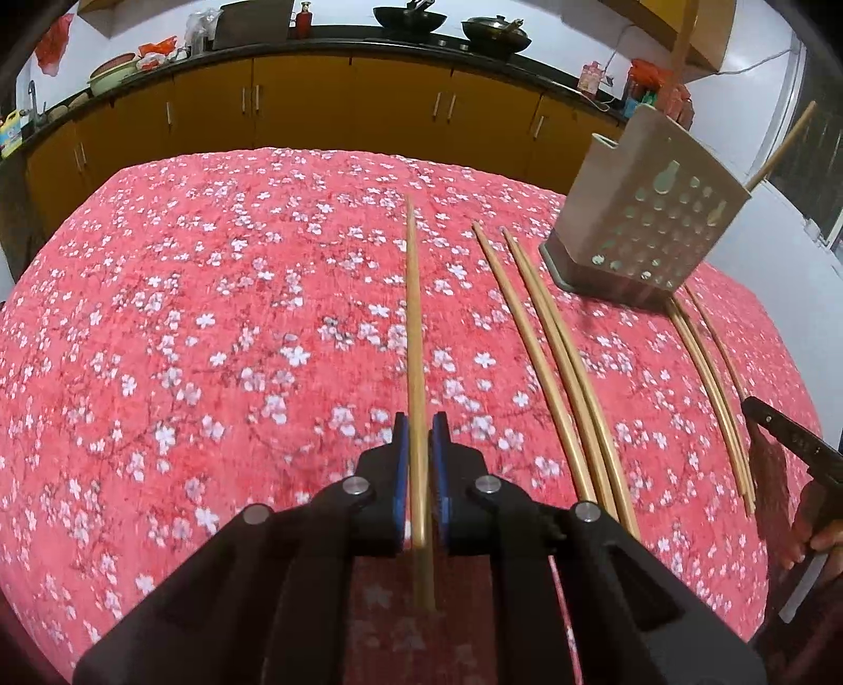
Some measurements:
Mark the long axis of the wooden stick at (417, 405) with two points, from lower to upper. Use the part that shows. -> (426, 611) and (409, 196)
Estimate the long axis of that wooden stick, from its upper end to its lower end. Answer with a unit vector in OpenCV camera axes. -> [0.04, 0.75, -0.66]
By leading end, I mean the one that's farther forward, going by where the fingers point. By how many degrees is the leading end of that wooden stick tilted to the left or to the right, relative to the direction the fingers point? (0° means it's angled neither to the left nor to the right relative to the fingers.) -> 2° left
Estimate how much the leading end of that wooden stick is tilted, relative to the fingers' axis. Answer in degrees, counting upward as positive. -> 33
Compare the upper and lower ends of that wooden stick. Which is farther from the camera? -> upper
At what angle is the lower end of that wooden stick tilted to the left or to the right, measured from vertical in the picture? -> 2° right
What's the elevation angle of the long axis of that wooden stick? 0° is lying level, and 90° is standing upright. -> 4°
